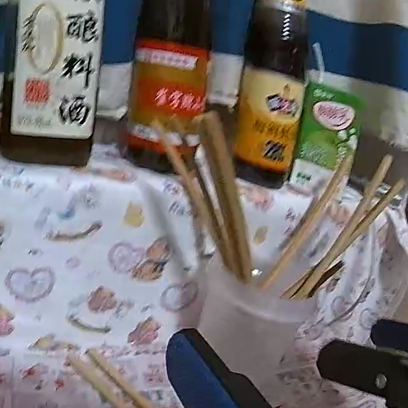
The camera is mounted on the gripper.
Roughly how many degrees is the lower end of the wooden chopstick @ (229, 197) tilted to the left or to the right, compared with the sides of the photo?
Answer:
Right by 14°.
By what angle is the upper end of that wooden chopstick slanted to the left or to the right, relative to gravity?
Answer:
Left by 25°.
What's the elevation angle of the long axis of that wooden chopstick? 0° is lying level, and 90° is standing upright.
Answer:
56°.
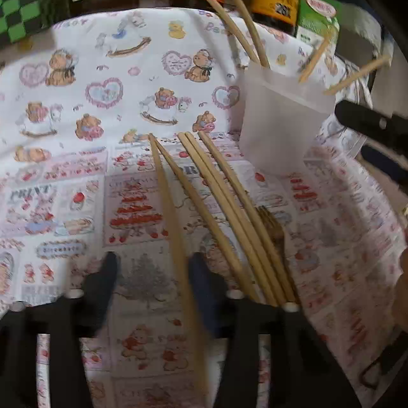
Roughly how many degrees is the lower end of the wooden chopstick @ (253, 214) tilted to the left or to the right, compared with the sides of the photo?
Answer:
Right by 28°.
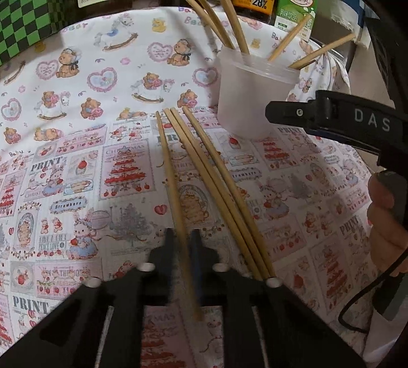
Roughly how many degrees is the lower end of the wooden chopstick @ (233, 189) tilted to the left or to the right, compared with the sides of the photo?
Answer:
Right by 28°.
